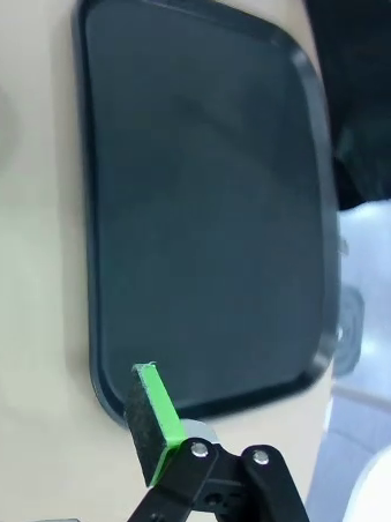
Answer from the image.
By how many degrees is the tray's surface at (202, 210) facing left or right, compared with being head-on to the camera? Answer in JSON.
{"direction": "right", "degrees": 37}
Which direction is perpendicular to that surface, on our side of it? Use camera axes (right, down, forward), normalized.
(0.58, 0.01, -0.81)
